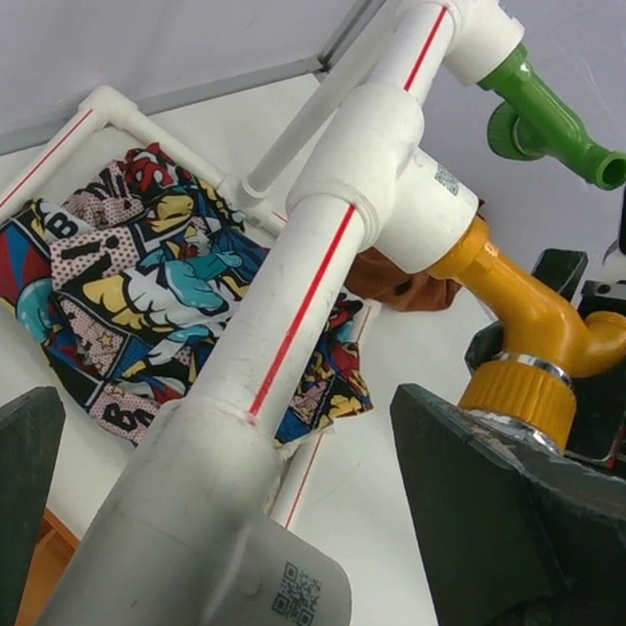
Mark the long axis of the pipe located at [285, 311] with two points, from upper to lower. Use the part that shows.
[344, 201] and [228, 419]

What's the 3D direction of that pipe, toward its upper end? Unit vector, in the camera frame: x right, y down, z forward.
[0.36, -0.72, 0.60]

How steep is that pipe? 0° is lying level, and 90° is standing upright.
0 degrees

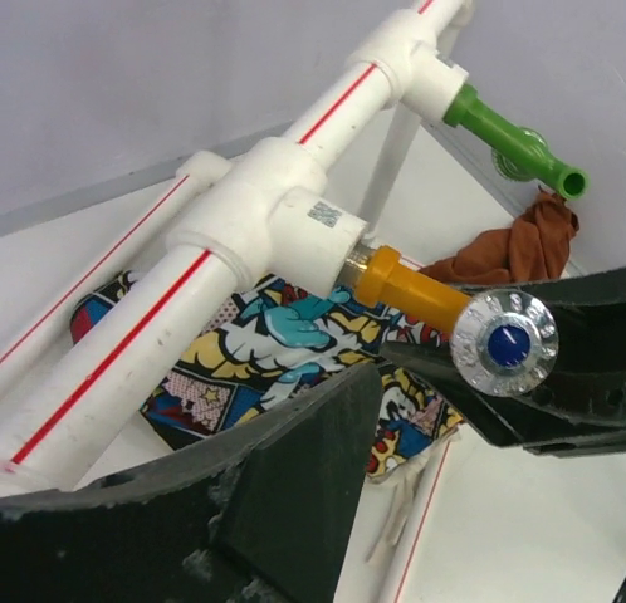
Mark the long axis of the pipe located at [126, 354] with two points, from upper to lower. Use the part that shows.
[210, 252] and [22, 478]

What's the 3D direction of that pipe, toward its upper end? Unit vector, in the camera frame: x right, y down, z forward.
[0.42, -0.75, 0.51]

